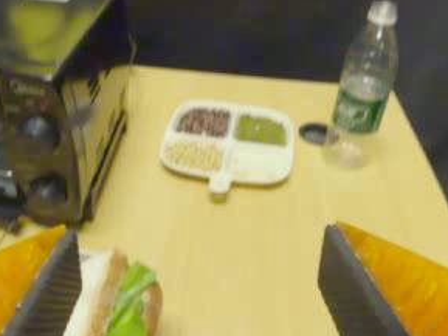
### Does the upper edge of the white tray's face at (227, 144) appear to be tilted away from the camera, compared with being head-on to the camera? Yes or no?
Yes.

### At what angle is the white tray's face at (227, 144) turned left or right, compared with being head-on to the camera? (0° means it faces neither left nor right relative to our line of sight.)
7° right.

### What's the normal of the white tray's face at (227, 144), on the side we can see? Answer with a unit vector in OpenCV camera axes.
x=0.09, y=-0.65, z=-0.76

